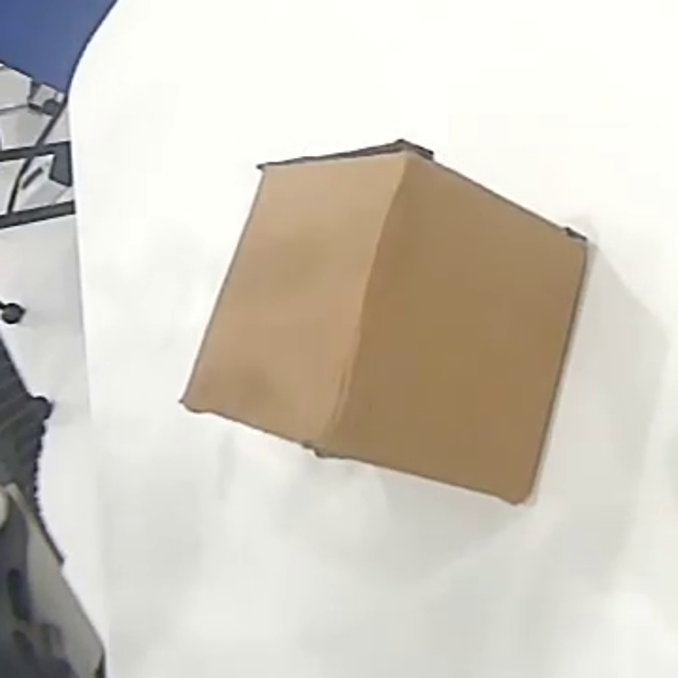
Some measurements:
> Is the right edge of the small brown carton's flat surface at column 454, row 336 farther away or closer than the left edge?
farther away
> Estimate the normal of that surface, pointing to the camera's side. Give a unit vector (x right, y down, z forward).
[0.50, 0.11, -0.86]
